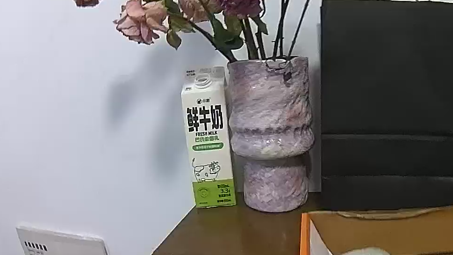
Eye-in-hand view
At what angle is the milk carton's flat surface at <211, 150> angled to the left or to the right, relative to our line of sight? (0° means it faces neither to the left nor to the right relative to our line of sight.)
left by 8°

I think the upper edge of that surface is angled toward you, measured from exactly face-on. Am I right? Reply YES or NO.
YES

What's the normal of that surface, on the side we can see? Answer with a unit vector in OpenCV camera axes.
[-0.10, 0.18, -0.98]

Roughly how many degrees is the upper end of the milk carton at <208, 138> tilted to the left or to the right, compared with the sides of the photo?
left by 7°

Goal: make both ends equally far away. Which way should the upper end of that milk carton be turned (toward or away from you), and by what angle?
turn it away from me by 10°

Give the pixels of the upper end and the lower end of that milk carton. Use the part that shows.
<200, 68> and <218, 207>

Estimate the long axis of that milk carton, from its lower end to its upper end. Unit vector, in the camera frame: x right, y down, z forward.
[-0.12, -0.98, -0.15]

